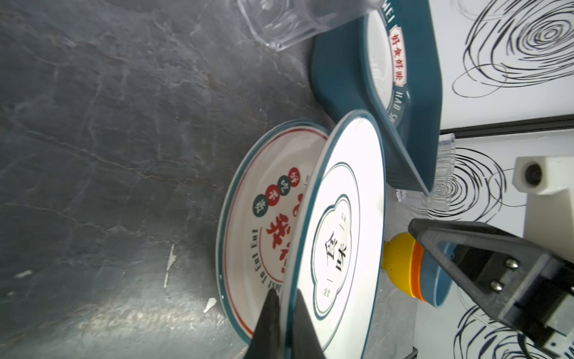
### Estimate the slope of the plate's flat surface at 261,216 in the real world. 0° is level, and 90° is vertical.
1°

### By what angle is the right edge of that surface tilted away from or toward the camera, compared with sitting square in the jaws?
Away by 43°

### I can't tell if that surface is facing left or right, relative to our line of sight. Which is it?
Right

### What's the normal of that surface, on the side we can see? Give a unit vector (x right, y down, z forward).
[0.70, 0.02, -0.71]

